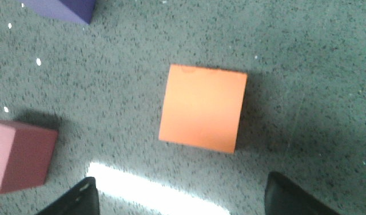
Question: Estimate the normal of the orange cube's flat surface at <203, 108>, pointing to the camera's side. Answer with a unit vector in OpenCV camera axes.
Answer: [-0.18, -0.13, -0.98]

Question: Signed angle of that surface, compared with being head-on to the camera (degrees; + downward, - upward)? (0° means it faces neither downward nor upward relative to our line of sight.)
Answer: -7

